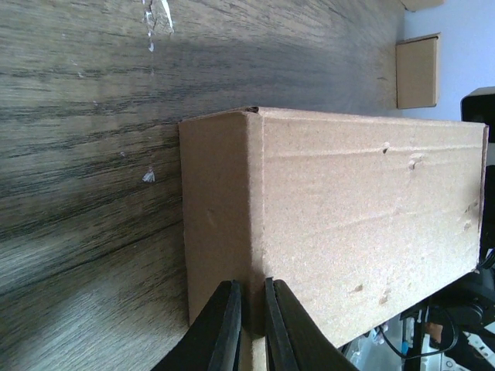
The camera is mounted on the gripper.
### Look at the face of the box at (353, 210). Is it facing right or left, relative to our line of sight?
Right.

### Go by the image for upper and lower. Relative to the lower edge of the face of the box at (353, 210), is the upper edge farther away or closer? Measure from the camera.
Closer.

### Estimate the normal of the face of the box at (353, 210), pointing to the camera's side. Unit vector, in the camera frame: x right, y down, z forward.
[0.59, 0.11, -0.80]

